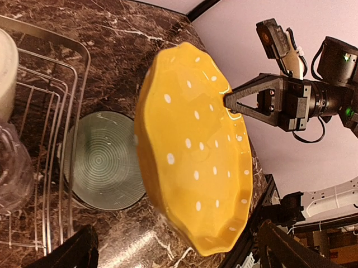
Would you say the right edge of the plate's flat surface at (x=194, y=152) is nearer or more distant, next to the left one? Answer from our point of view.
More distant
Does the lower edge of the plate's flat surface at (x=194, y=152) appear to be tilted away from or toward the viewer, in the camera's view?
Toward
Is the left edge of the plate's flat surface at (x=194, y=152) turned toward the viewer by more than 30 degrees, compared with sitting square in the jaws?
Yes
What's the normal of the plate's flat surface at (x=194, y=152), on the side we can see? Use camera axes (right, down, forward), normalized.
[0.81, -0.19, -0.56]
